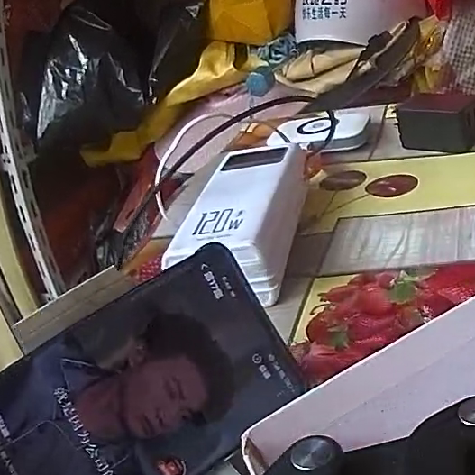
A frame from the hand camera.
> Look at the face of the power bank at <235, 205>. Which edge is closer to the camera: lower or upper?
Lower.
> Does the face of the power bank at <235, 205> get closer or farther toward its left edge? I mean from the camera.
Farther.
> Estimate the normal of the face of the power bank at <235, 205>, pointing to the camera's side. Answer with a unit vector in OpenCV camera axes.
x=-0.29, y=-0.85, z=-0.43
